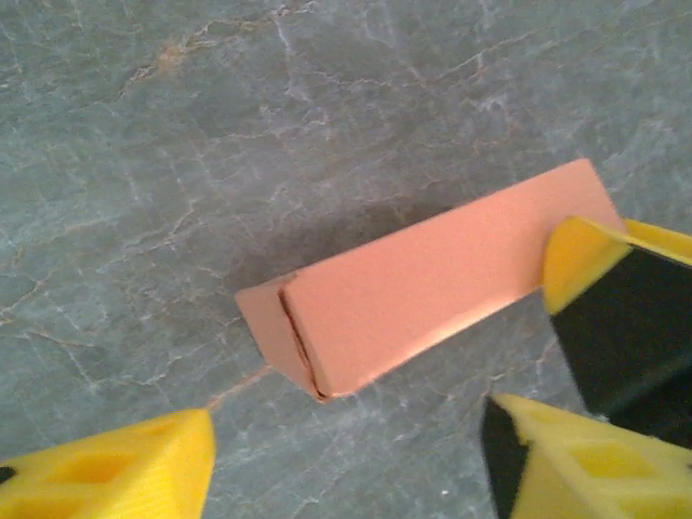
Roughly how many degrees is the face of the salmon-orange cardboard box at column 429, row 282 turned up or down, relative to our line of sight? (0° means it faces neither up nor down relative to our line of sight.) 7° up
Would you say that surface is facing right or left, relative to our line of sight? right
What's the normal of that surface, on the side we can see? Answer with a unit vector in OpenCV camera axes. (0.29, -0.16, -0.94)
